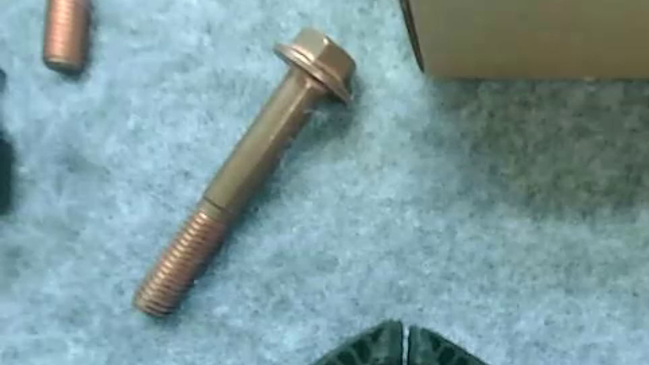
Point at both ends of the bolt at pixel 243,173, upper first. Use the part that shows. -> 332,40 and 147,313
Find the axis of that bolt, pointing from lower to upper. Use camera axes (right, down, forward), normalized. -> (0.56, -0.83, -0.08)
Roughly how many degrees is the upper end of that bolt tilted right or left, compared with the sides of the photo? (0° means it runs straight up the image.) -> Right by 34 deg
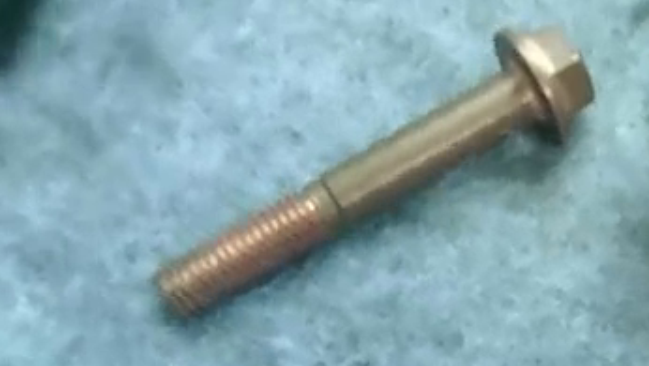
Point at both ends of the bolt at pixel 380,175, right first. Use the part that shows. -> 580,55 and 165,302
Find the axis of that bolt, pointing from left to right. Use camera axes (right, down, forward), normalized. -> (0.85, -0.53, -0.04)
